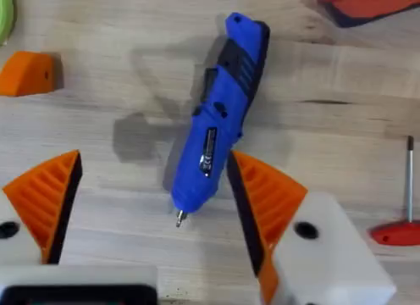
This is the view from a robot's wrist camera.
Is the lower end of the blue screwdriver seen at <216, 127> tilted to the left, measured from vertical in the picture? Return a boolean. true
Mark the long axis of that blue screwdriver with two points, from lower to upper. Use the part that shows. <178, 226> and <258, 18>
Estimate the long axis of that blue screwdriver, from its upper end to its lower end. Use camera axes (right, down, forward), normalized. (-0.35, 0.93, 0.14)
